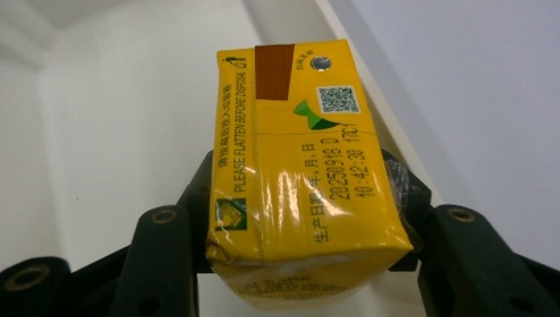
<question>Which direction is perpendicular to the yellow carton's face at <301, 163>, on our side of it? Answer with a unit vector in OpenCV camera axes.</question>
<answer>(-0.06, -0.46, -0.88)</answer>
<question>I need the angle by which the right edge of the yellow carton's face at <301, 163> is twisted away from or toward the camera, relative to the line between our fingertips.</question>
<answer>Toward by 4 degrees</answer>
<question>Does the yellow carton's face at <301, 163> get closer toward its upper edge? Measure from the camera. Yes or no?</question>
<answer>No</answer>
